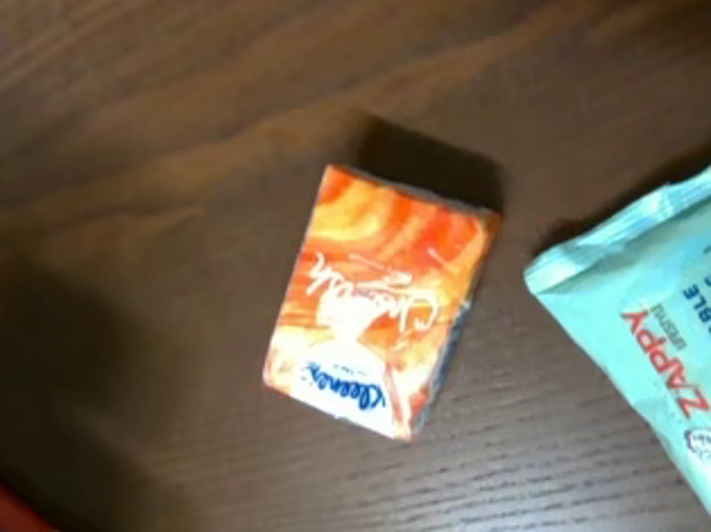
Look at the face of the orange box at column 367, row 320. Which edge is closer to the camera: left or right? Right
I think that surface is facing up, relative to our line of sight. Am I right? Nope
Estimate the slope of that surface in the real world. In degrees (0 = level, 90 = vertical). 6 degrees
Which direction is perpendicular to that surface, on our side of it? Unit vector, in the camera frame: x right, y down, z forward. x=-0.26, y=0.11, z=-0.96
